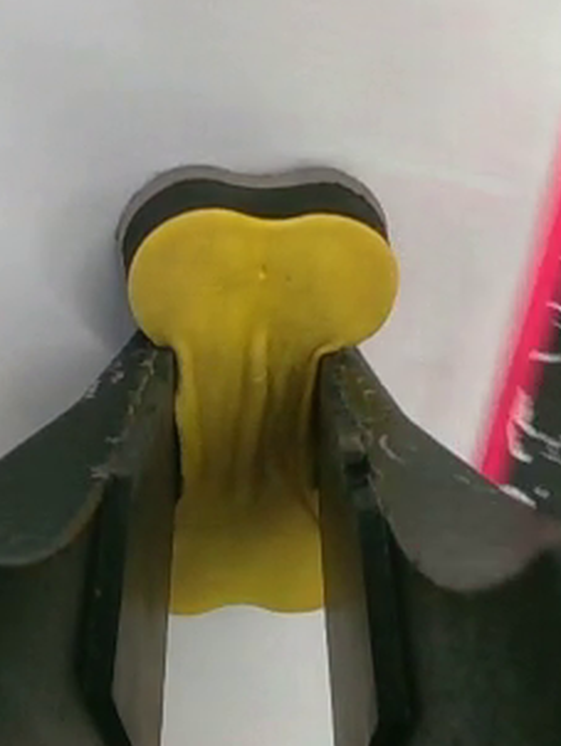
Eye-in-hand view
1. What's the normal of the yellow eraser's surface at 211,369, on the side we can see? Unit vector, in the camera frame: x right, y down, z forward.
[0.13, 0.53, -0.84]
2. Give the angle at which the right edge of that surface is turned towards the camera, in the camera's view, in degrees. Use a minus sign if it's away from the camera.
-5
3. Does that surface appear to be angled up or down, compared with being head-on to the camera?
Down.
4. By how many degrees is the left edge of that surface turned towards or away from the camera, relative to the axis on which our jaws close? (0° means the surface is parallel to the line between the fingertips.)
7 degrees towards the camera.
